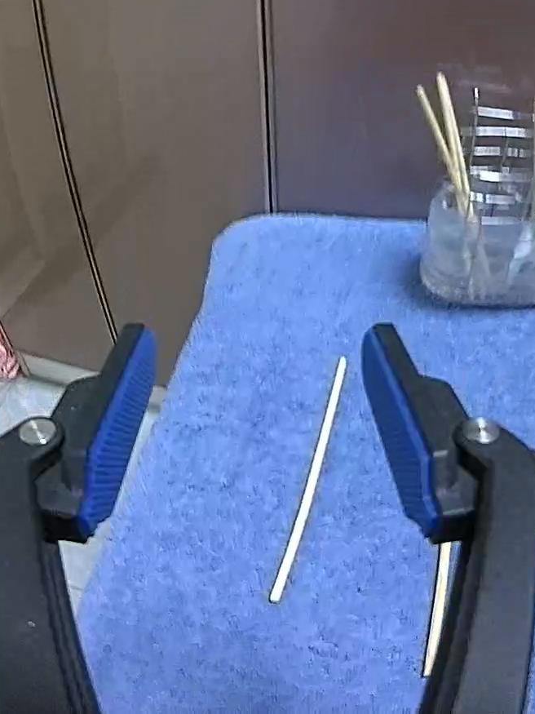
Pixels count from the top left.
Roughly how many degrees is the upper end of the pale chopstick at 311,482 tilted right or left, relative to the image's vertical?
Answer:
right by 16 degrees
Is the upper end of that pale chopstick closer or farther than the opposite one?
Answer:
farther
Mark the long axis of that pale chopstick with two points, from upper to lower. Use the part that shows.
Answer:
343,357 and 274,603
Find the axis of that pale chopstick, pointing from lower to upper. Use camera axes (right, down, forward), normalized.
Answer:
(0.28, -0.74, 0.62)
